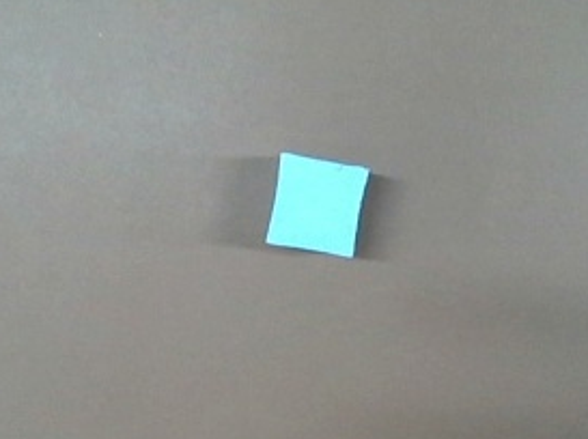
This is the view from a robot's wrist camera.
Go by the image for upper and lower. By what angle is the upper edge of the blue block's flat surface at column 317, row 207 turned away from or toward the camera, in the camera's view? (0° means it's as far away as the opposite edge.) 4° toward.
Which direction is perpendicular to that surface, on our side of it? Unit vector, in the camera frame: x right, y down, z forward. [-0.01, 0.08, -1.00]
